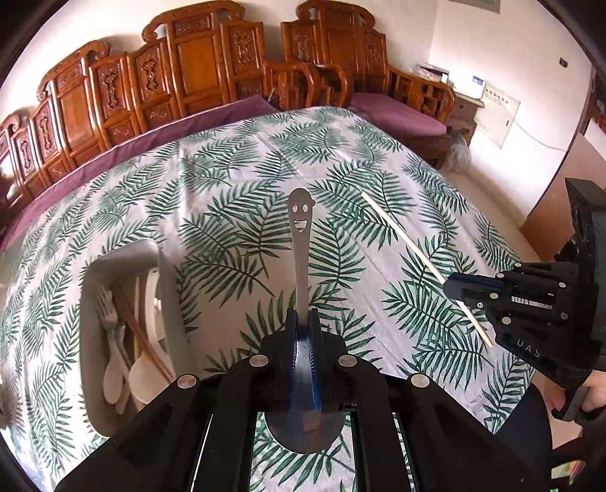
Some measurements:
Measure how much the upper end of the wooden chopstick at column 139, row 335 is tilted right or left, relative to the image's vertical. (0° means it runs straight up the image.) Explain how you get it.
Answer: Ends: upper column 112, row 285; lower column 172, row 381
Result: left by 32°
